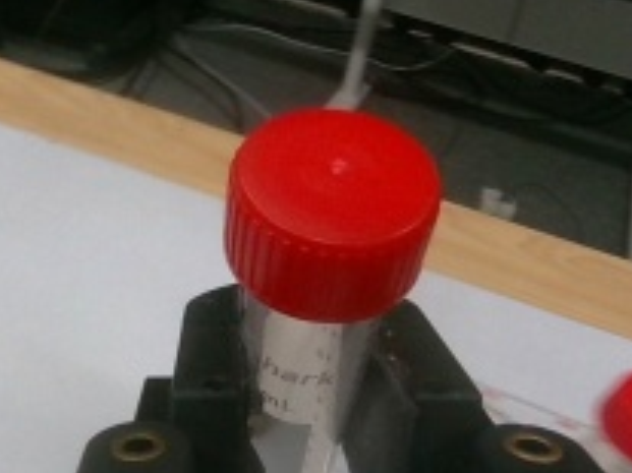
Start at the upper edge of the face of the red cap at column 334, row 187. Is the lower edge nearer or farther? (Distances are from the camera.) Nearer
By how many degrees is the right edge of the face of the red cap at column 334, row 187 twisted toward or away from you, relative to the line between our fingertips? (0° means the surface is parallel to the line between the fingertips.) Away from me by 2°
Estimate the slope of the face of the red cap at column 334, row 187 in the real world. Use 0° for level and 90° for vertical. 8°
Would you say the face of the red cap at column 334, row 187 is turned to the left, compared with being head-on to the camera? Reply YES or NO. NO
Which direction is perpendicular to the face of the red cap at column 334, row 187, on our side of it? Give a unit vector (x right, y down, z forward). x=0.13, y=-0.67, z=-0.73
